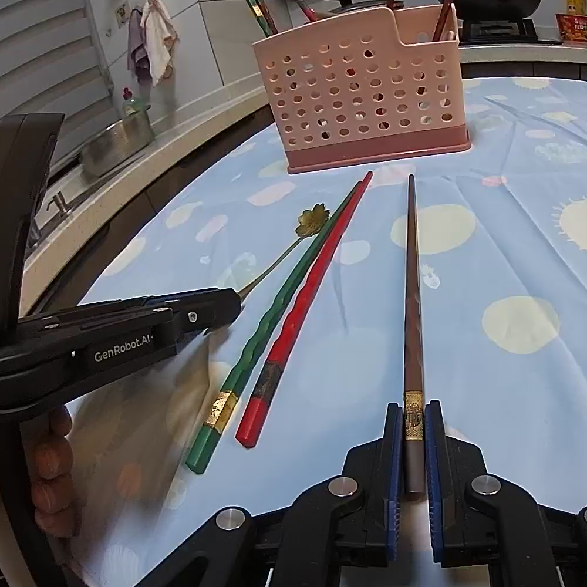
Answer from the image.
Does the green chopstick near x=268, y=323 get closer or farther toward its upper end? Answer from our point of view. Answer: farther
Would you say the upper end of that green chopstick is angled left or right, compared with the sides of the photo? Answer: right
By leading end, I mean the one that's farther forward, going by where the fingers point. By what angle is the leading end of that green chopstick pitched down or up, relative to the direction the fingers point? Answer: 34° up
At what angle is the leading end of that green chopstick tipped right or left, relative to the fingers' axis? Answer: 13° right
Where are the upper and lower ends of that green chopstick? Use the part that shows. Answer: x=360, y=182 and x=193, y=472
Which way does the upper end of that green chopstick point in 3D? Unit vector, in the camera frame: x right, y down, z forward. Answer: (0.41, -0.68, 0.61)
